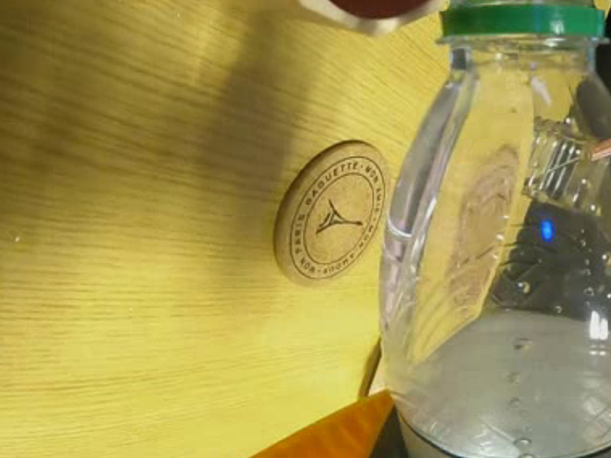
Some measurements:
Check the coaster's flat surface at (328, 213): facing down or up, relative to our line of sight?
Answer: down
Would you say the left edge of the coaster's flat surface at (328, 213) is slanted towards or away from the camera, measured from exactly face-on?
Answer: towards
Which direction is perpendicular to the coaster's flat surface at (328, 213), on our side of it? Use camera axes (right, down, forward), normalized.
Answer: [0.70, 0.31, -0.65]
